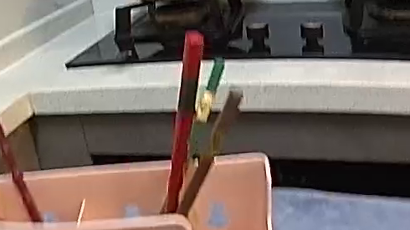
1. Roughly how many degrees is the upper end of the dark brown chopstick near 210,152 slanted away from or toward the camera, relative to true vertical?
toward by 4°
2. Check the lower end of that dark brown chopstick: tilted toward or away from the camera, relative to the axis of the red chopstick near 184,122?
toward
